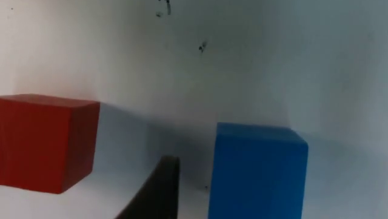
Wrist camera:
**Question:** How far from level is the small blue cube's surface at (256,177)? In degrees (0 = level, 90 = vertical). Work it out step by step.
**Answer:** Normal (right, down, forward): [-0.08, 0.06, -1.00]
Up: [-0.08, 0.08, -0.99]
Result: 1°.

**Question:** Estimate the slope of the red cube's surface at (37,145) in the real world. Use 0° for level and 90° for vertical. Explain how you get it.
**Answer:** Normal (right, down, forward): [-0.07, 0.05, -1.00]
Up: [-0.08, 0.08, -0.99]
Result: 1°.

